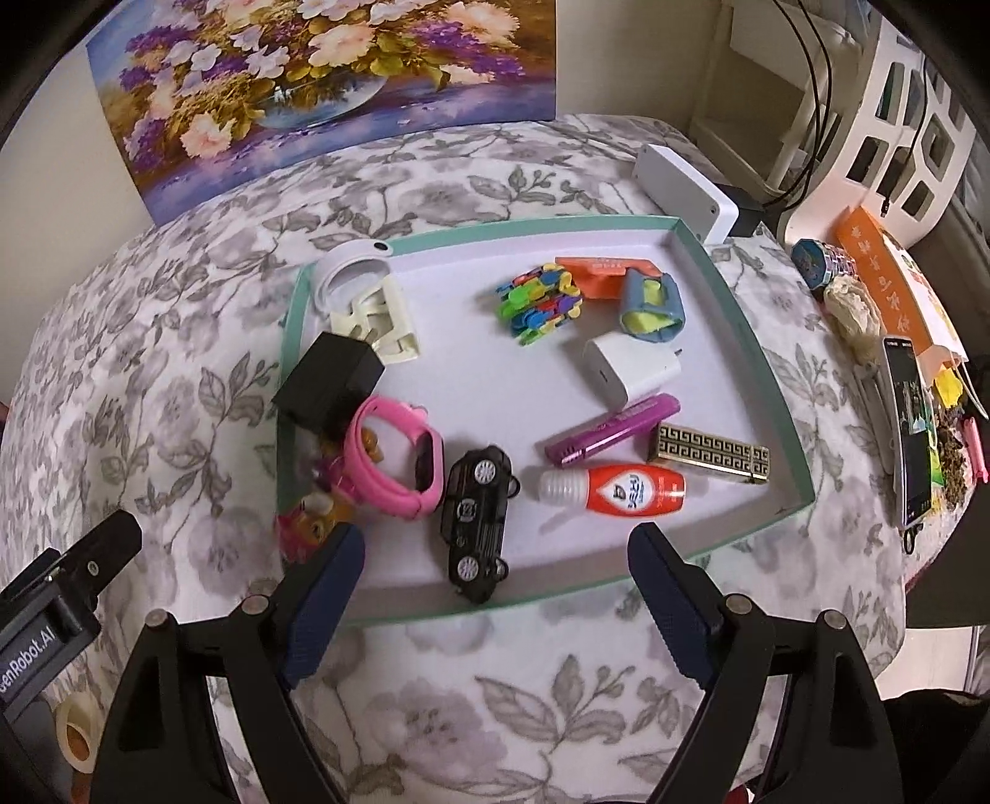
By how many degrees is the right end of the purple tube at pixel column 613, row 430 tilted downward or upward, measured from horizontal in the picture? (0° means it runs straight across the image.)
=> 26° upward
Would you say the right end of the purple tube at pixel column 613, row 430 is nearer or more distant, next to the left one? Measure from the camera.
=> More distant
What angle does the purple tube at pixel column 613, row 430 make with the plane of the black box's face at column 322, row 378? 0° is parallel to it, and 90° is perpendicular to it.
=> 2°
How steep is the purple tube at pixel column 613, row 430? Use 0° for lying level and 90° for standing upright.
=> 1°
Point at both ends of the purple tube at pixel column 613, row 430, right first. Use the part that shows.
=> column 677, row 398 and column 548, row 461
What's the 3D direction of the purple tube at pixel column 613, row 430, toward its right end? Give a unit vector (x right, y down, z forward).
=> [0.91, -0.39, 0.14]
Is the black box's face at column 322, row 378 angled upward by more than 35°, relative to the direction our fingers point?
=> Yes
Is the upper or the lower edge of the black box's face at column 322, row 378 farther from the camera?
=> The upper edge
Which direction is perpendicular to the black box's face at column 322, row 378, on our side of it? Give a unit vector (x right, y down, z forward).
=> [-0.06, -0.53, -0.85]
